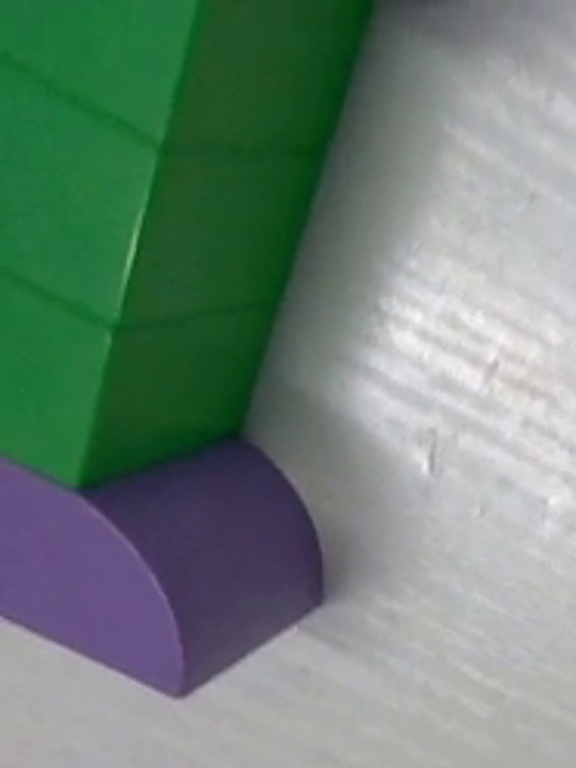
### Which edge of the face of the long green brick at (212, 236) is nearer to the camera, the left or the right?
left

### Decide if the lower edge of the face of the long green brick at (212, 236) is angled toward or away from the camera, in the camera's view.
away

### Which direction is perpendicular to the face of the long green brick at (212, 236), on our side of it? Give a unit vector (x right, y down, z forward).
[0.81, 0.43, -0.39]

